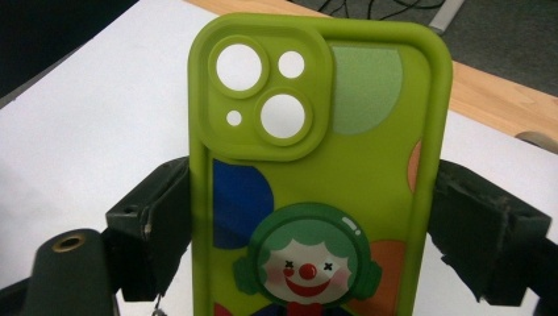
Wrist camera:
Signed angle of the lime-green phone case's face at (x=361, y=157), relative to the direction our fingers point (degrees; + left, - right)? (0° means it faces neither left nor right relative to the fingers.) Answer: -1
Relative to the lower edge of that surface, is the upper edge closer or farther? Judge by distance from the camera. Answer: closer
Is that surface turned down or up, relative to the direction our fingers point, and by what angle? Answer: 8 degrees up
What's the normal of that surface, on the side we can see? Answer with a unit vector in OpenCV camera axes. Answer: (0.02, 0.16, -0.99)
